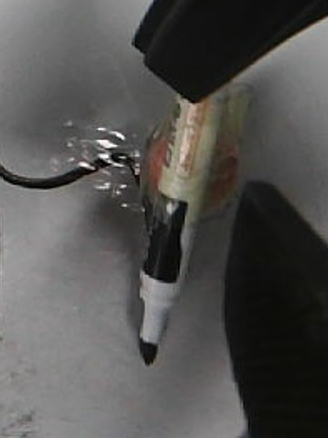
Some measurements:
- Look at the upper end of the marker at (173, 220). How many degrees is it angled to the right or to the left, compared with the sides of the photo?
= 13° right
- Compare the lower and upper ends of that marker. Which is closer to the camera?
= upper
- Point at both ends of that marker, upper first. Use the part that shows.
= (203, 89) and (142, 362)
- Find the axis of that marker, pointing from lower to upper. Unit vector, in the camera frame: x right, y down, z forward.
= x=0.20, y=-0.85, z=-0.48
